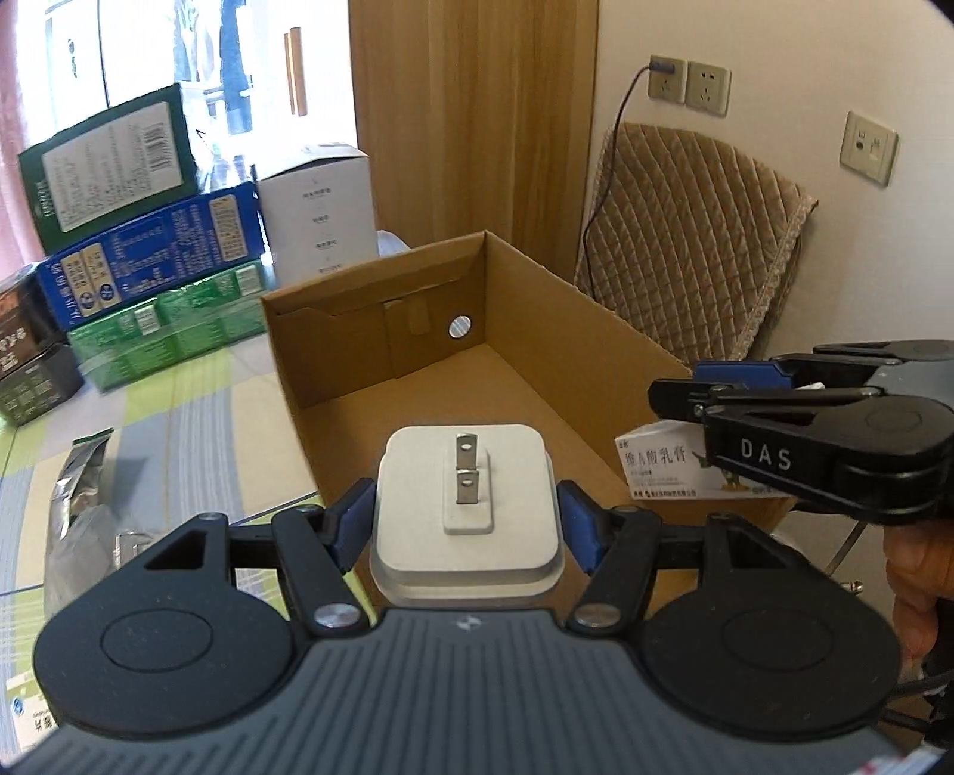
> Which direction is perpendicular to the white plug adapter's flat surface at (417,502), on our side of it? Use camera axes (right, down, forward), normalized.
x=0.00, y=-0.75, z=-0.66
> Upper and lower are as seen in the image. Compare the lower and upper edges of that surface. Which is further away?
Upper.
